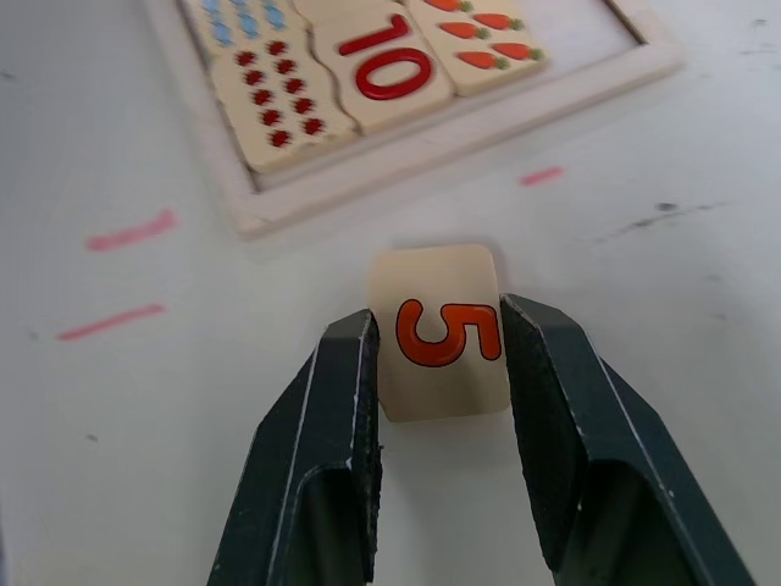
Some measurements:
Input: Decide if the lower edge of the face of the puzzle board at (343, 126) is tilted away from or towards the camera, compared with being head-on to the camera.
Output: towards
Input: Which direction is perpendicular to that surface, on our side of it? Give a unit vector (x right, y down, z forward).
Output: (0.03, -0.29, -0.96)
